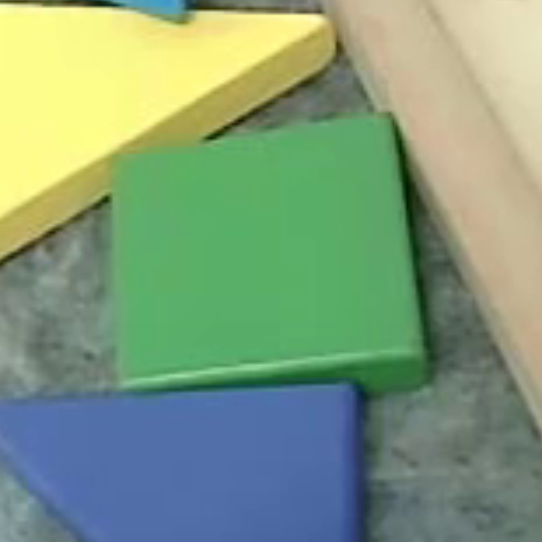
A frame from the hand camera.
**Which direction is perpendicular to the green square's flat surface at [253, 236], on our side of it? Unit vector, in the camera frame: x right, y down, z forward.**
(-0.14, -0.55, -0.83)

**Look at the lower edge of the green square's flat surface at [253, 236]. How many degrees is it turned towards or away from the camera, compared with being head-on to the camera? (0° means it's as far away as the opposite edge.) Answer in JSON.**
{"direction": "towards", "degrees": 35}

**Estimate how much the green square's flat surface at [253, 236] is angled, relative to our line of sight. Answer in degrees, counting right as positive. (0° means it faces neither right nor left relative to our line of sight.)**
-10

